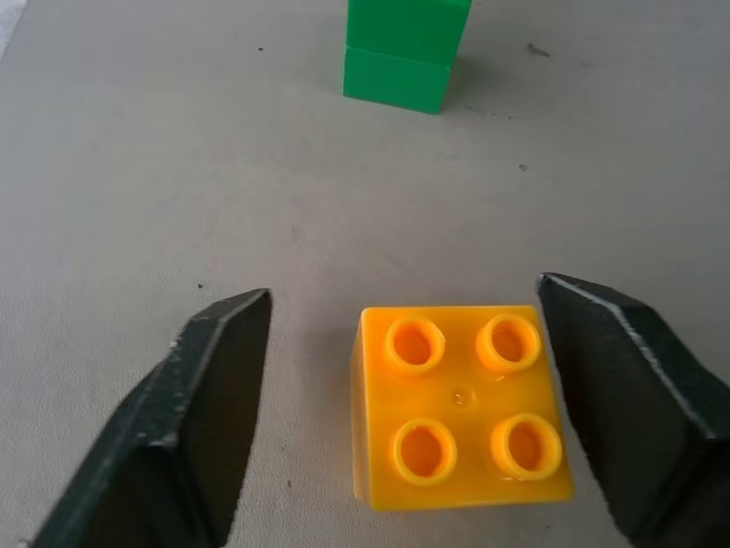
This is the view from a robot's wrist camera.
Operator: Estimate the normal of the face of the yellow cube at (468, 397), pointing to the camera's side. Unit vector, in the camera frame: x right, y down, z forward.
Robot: (0.05, -0.39, -0.92)
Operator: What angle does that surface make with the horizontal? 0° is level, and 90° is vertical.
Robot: 2°.
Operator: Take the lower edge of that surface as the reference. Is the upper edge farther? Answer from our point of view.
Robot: Yes.
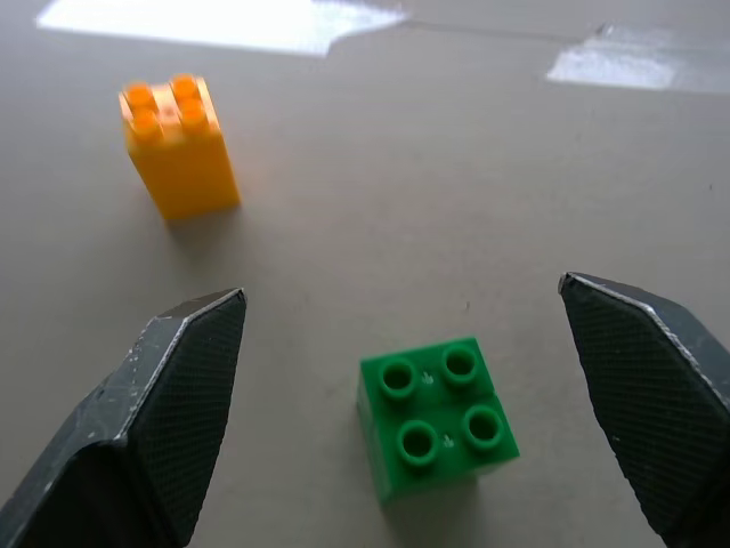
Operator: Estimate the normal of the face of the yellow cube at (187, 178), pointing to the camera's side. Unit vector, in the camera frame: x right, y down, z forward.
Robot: (0.28, 0.76, -0.59)
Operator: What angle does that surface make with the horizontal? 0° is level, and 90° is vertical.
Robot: 86°.
